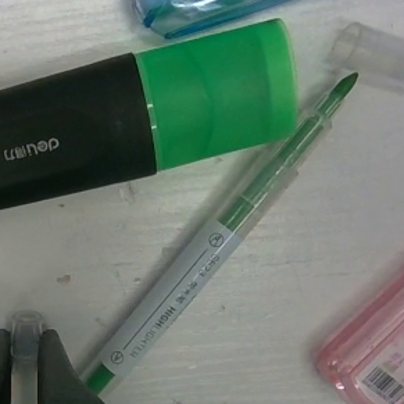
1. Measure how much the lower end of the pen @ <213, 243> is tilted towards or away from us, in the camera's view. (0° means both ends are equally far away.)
0°
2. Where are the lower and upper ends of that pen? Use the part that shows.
<90, 387> and <357, 75>
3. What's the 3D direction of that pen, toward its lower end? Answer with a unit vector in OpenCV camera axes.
x=-0.63, y=0.78, z=-0.04
